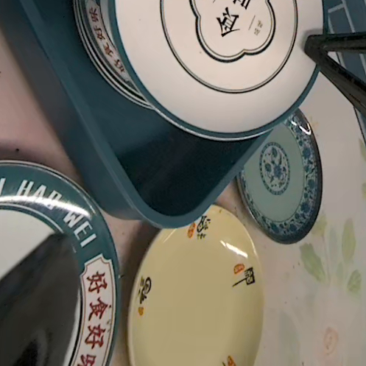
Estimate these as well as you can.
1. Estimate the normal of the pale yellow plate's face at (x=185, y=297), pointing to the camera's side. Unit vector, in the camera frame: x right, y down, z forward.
x=0.65, y=-0.08, z=-0.75
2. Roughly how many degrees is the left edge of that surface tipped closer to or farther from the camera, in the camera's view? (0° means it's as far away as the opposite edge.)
closer to the camera by 41 degrees
